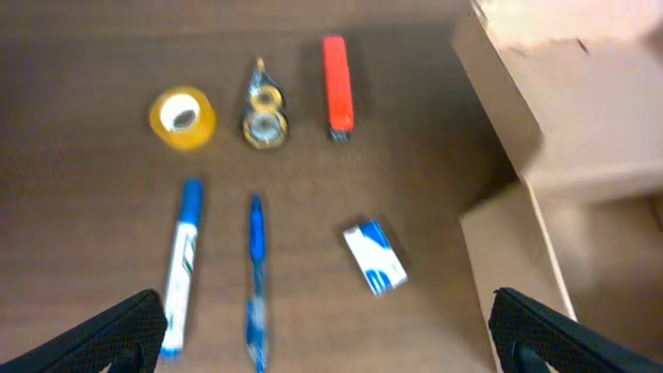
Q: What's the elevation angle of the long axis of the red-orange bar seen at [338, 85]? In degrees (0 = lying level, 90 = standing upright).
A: 6 degrees
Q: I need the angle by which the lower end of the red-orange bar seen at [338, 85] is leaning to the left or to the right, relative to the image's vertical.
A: right by 6 degrees
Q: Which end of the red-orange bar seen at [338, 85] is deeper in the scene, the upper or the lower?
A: upper
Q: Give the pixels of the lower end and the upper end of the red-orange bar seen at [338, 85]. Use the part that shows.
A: [343, 131] and [333, 35]
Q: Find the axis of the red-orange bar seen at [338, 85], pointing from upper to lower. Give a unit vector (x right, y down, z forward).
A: [0.07, 0.91, -0.41]
